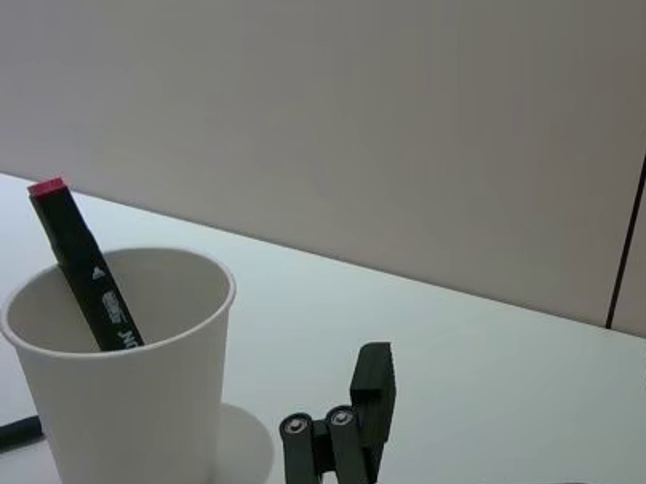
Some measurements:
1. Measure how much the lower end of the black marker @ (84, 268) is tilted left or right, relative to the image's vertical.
26 deg right
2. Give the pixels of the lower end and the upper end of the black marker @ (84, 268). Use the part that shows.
(125, 352) and (42, 182)
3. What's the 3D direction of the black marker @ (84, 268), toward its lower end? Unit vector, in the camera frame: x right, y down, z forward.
(0.38, 0.91, 0.16)
